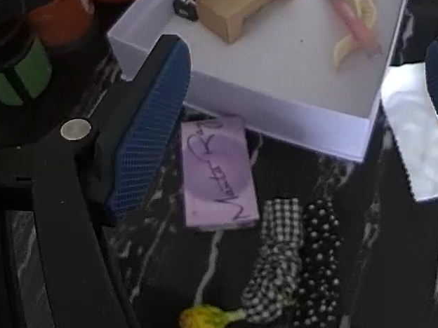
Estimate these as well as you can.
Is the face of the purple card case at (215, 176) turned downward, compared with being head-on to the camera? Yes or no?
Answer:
No
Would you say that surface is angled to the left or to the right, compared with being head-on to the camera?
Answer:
To the left
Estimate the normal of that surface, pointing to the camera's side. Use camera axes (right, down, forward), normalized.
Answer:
[-0.16, -0.42, -0.89]
